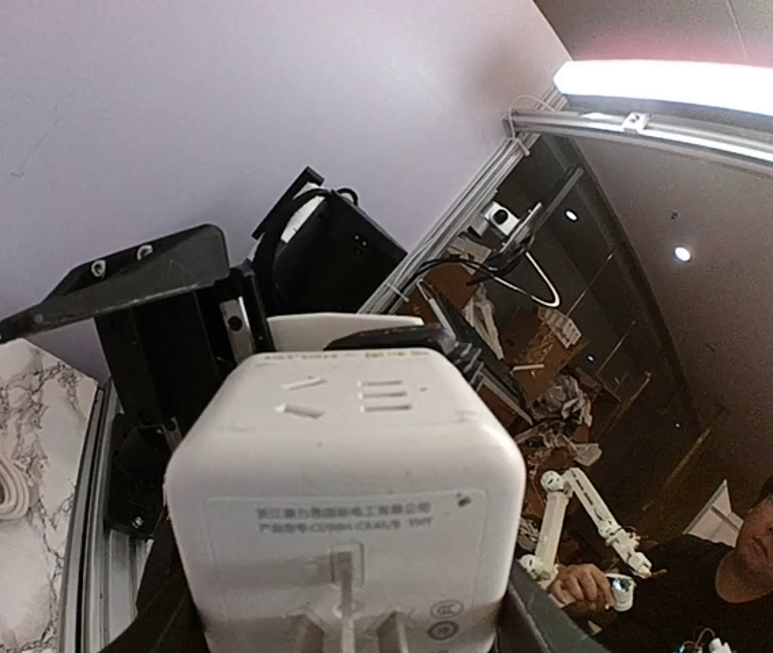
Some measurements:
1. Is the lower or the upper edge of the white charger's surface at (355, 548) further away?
The lower edge
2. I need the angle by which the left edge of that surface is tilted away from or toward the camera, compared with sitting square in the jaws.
Toward the camera by 2°
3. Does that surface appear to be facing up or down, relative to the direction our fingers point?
Up
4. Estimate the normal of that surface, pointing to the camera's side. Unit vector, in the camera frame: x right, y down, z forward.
[0.12, 0.18, -0.98]
